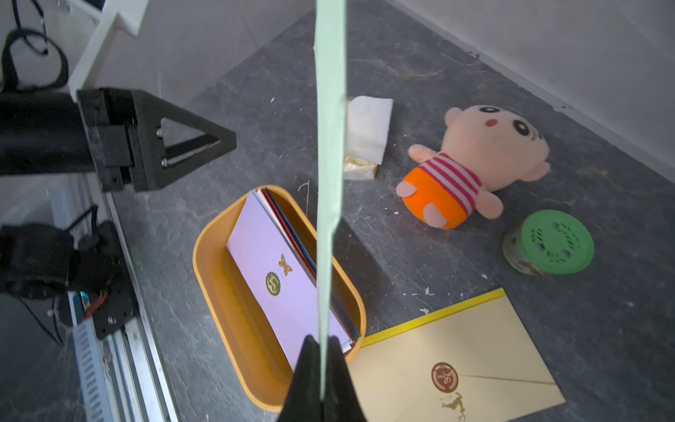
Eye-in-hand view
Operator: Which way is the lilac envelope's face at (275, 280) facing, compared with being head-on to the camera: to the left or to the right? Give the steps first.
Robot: Normal (right, down, forward): (-0.55, 0.06, -0.83)
Result: left
